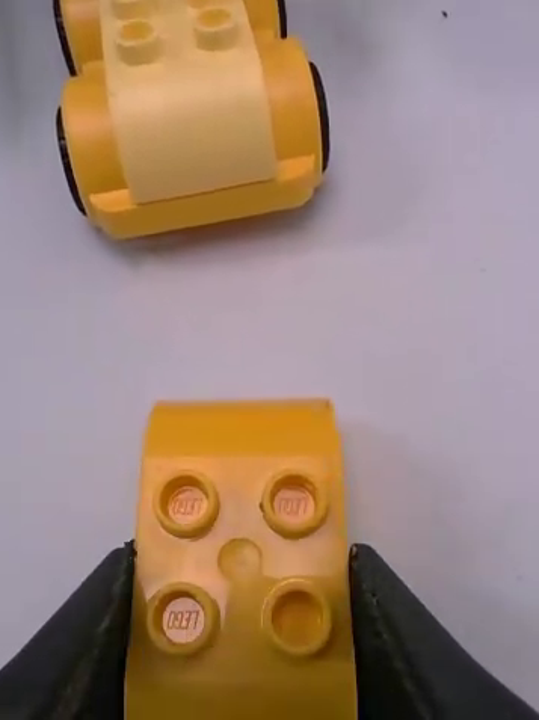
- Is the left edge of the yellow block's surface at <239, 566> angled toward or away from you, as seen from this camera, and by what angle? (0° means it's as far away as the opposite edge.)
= 3 degrees away
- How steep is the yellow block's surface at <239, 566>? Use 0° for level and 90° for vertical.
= 6 degrees
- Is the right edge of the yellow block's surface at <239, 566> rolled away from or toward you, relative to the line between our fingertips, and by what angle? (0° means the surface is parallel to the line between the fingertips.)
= 2 degrees toward
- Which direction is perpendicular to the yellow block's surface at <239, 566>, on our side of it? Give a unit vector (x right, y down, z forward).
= (0.00, -0.37, -0.93)
